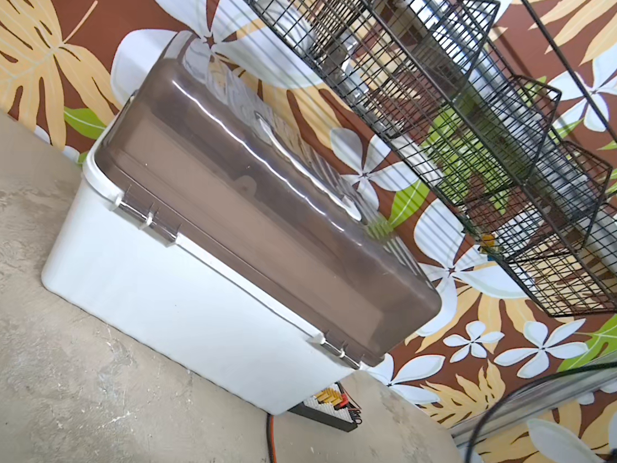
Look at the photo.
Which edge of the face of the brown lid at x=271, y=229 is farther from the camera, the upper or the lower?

lower

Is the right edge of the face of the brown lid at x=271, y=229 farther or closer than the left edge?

farther

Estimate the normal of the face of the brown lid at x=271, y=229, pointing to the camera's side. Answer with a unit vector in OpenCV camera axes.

[0.23, 0.45, -0.86]

